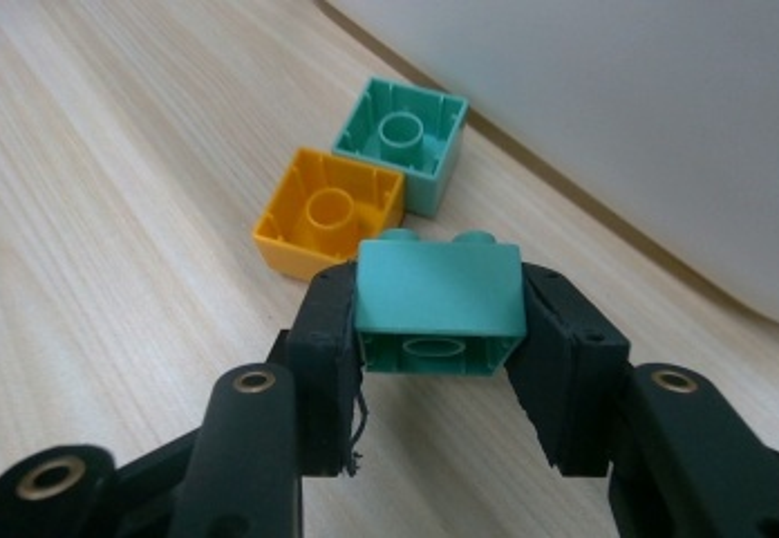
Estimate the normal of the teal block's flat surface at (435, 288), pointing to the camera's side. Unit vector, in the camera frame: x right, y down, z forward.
(0.01, -0.46, -0.89)

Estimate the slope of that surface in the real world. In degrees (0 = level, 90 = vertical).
3 deg

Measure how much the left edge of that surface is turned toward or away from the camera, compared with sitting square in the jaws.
0 deg

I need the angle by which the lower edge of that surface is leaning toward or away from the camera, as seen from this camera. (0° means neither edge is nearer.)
toward the camera by 25 deg

